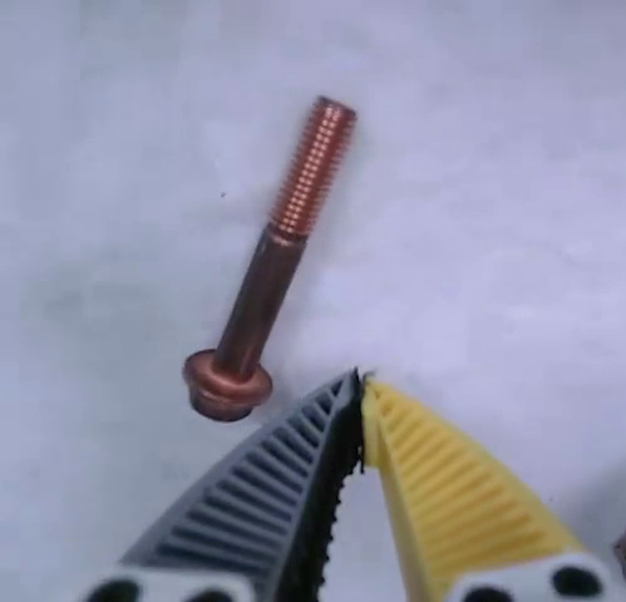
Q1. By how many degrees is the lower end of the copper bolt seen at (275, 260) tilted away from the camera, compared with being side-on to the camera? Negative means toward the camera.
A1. 22

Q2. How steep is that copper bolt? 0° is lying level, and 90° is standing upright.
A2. 3°

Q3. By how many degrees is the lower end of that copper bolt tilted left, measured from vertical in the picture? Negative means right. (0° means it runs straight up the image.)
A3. 22

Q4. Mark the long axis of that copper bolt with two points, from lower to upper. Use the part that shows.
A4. (212, 418) and (337, 102)

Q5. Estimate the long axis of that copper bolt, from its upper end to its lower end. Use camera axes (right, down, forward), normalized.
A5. (-0.36, 0.85, 0.38)

